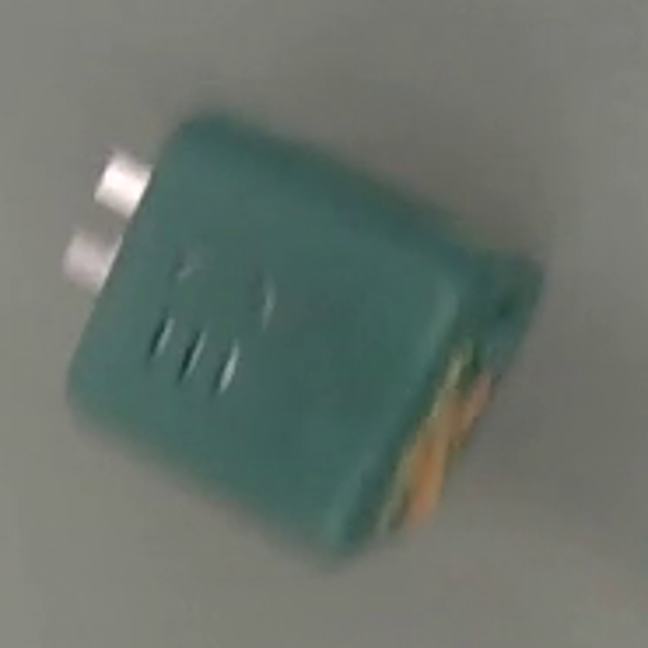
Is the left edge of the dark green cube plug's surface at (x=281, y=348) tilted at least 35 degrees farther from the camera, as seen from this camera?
no

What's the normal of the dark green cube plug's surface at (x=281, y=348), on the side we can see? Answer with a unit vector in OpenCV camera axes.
x=-0.30, y=0.01, z=-0.96

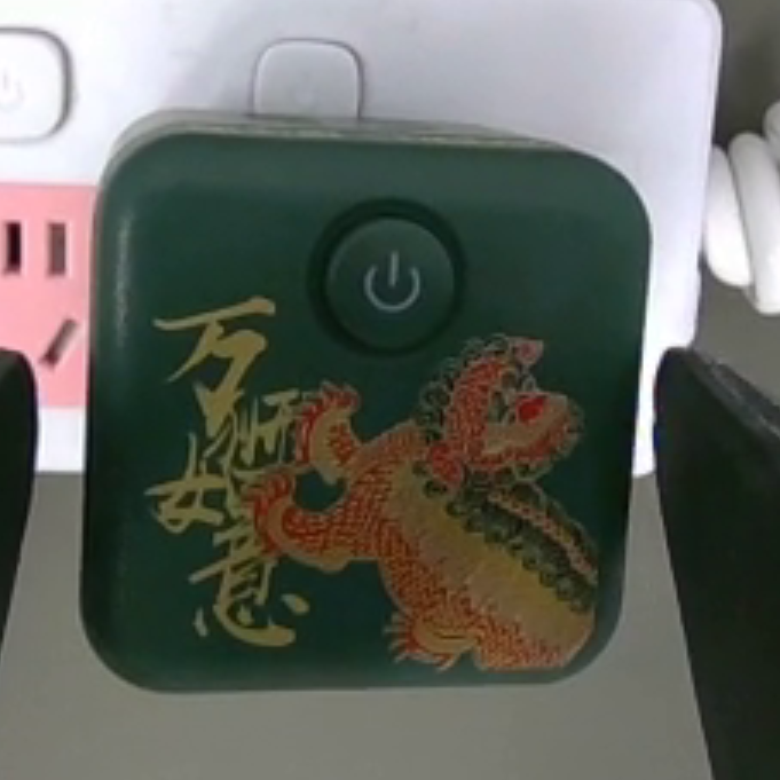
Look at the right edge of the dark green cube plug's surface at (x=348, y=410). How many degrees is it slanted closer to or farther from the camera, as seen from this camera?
6 degrees farther from the camera

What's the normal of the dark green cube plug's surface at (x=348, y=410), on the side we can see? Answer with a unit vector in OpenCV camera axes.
x=0.12, y=0.30, z=-0.95

